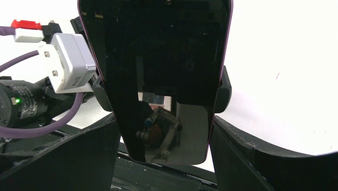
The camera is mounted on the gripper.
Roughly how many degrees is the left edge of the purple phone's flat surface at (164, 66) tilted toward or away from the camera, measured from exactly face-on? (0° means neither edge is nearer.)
5° away from the camera
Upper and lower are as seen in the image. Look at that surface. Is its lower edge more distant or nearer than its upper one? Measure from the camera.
more distant
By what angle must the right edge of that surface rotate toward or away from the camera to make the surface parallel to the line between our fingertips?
turn it 3° away from the camera
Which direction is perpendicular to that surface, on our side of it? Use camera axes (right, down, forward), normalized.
(-0.05, 0.65, -0.76)
